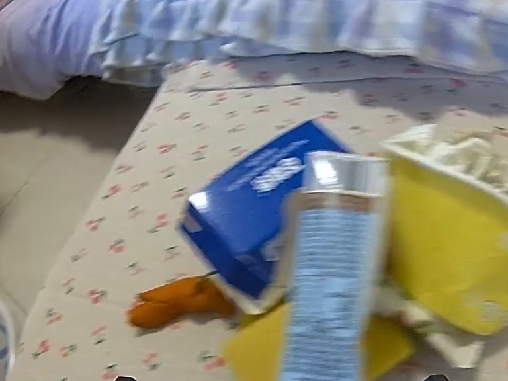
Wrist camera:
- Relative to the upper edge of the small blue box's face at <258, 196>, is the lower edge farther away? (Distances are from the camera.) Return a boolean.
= false
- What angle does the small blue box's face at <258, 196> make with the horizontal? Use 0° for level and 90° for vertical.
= 16°
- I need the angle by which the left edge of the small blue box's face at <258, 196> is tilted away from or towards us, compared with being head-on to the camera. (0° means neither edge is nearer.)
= 3° away
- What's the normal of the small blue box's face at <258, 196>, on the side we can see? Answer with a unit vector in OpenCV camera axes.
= x=-0.06, y=-0.51, z=-0.86
